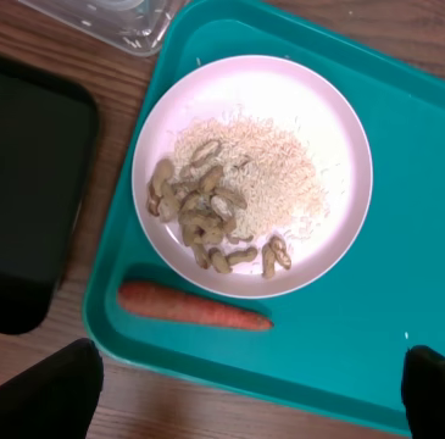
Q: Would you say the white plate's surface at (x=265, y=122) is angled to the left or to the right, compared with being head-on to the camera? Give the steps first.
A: Normal (right, down, forward): [0.08, 0.15, -0.99]
Result: Right.
